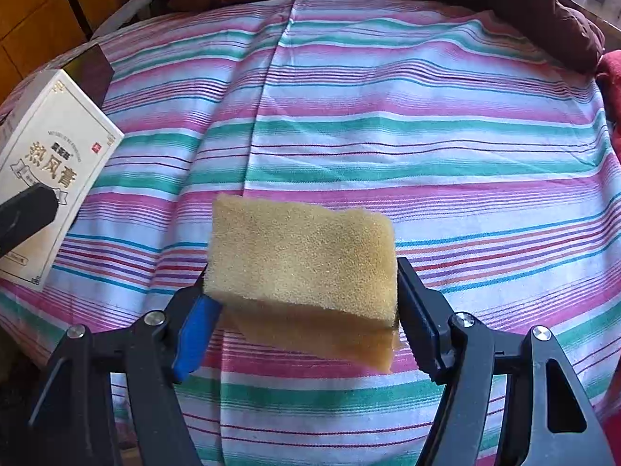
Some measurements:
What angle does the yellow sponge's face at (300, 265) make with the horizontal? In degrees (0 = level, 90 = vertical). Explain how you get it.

Normal (right, down, forward): (-0.09, -0.46, -0.88)
Up: (-0.06, -0.42, -0.91)
Result: 3 degrees

